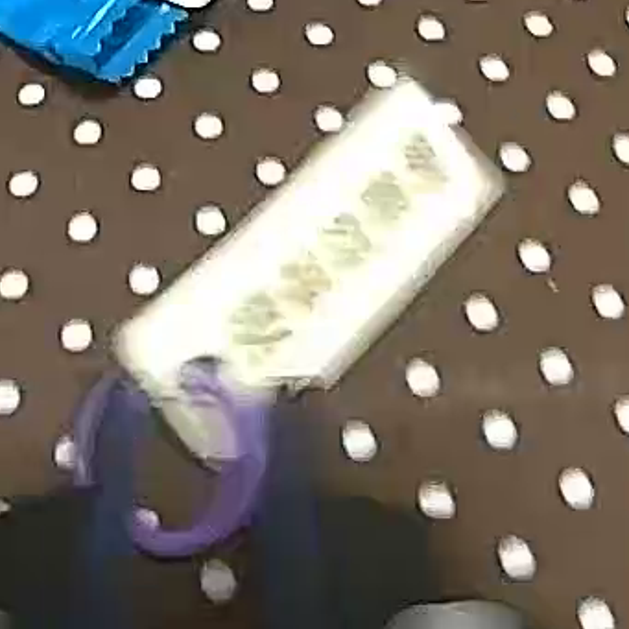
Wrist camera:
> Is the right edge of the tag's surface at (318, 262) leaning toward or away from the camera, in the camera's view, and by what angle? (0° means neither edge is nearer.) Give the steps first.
Normal (right, down, forward): (0.05, -0.47, -0.88)
Result: Away by 3 degrees
